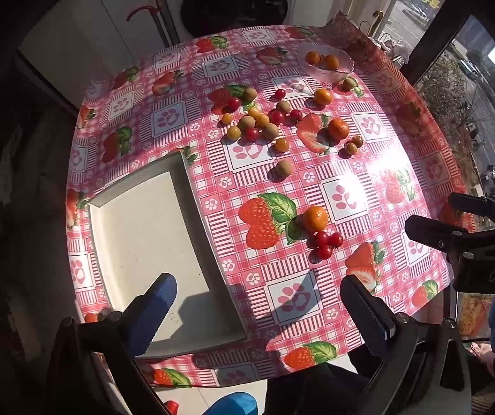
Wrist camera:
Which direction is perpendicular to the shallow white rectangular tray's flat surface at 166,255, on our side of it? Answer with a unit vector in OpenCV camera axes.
x=-0.05, y=-0.21, z=-0.98
